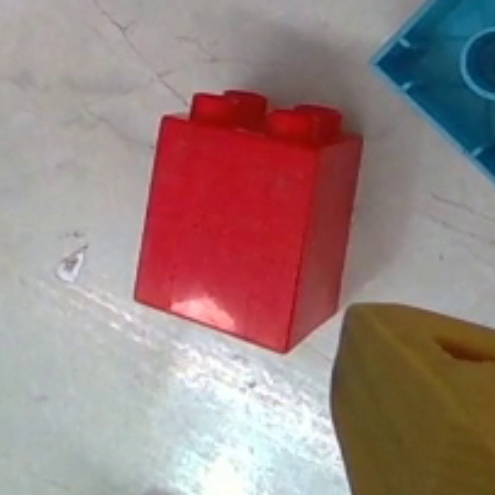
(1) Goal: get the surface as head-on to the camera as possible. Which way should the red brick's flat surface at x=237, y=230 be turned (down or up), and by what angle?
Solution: Turn it up by 10 degrees.
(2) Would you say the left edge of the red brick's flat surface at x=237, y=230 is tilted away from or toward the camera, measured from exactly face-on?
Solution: Away.
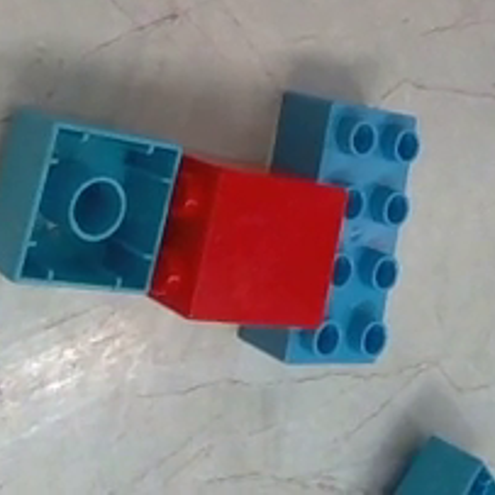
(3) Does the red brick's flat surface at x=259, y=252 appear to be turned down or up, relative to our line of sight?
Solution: Down.
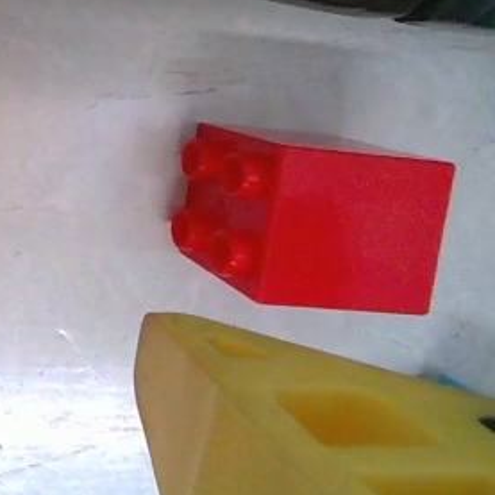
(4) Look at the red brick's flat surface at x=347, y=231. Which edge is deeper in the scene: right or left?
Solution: Right.
